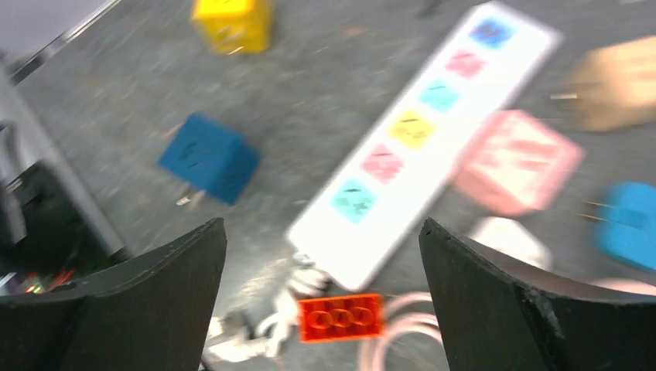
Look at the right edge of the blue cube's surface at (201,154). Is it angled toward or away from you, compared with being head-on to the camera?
toward
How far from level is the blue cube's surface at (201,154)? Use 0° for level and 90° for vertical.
0 degrees
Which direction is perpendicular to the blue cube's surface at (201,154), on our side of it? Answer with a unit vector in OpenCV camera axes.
[-0.13, -0.27, -0.95]
